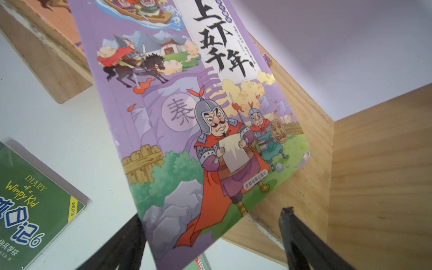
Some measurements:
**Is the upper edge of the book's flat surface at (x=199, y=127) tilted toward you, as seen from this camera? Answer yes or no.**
No.

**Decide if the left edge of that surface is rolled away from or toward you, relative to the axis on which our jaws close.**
Toward.

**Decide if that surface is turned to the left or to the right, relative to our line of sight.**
Right.

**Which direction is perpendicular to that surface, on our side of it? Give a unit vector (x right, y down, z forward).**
(0.45, -0.29, -0.84)

